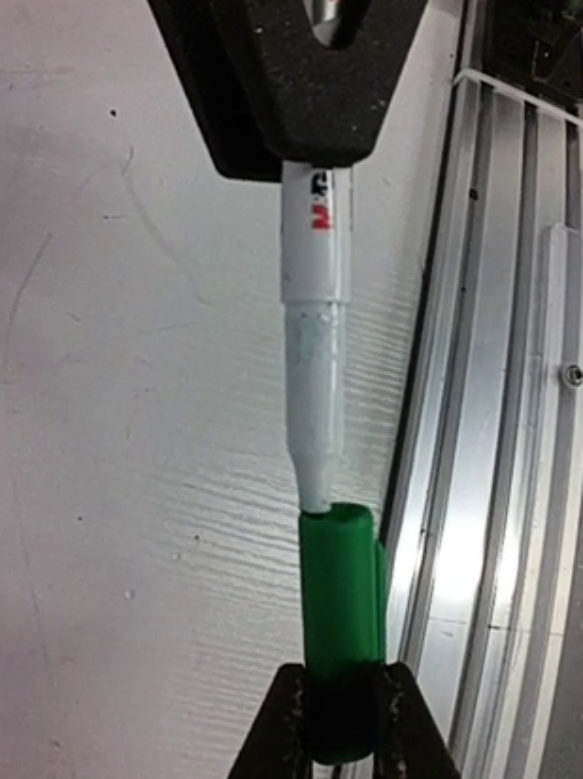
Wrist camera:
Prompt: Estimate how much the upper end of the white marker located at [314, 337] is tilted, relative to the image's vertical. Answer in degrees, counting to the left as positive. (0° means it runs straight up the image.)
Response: 0

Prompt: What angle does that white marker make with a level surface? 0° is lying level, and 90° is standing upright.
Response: 22°

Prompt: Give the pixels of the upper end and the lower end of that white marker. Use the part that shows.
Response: [314, 162] and [315, 512]

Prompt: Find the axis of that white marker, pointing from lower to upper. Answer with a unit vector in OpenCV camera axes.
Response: x=-0.01, y=-0.99, z=-0.14

